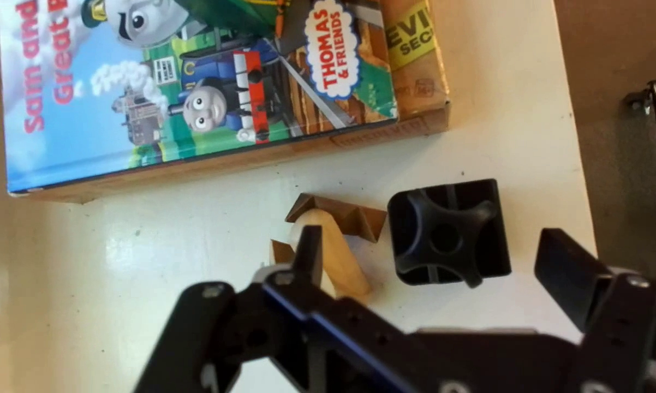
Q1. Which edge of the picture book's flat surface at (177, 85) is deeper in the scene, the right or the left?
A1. left

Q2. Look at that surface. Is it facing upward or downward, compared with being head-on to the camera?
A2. up

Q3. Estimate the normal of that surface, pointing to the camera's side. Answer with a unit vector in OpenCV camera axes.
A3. x=-0.26, y=-0.07, z=-0.96

